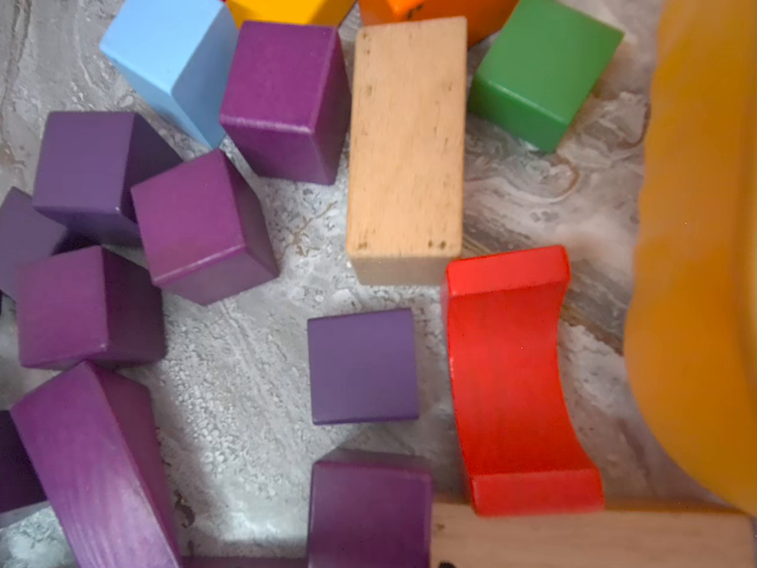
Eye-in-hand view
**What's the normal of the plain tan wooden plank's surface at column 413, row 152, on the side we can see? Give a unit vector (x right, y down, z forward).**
(-0.08, -0.25, -0.96)

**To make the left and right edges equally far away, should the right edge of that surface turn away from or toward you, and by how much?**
turn it away from me by 1°

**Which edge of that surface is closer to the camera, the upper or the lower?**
lower

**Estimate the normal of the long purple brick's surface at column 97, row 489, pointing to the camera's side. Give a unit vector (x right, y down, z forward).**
(0.00, -0.15, -0.99)

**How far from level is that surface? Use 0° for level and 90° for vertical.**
7°

